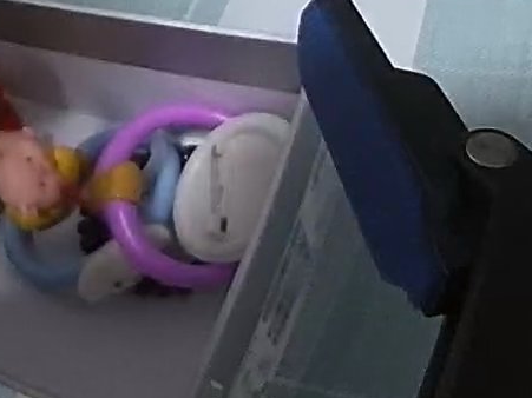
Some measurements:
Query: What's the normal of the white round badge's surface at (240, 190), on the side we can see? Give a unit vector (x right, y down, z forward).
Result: x=-0.19, y=-0.32, z=-0.93
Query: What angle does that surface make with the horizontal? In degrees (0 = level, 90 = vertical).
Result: 4°
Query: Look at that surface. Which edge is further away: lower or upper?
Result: the upper edge
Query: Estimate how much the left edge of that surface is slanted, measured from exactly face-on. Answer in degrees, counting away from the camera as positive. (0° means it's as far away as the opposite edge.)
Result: 13
